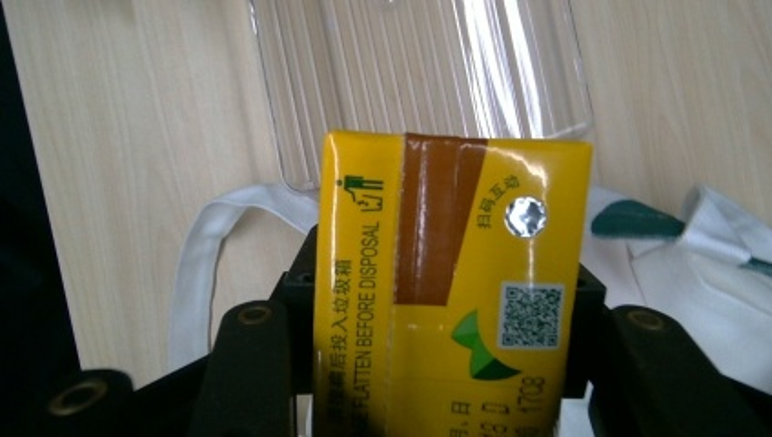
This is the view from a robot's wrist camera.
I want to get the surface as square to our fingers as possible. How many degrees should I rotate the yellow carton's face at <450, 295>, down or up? Turn it 11° down
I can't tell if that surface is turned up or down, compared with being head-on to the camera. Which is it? Down
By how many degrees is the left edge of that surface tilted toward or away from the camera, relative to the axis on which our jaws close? 1° away from the camera
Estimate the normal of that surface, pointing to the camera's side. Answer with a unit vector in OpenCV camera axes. (-0.02, 0.11, -0.99)
